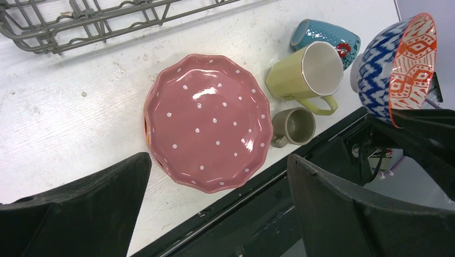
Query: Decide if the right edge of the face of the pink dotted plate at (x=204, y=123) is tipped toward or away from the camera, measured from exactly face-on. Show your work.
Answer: Normal (right, down, forward): [0.48, -0.10, -0.87]
Result: Away from the camera
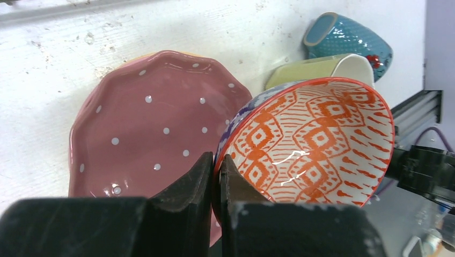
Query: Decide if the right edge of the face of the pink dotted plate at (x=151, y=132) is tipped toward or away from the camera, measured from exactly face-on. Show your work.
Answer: Normal (right, down, forward): [0.59, 0.10, -0.80]
Result: Away from the camera
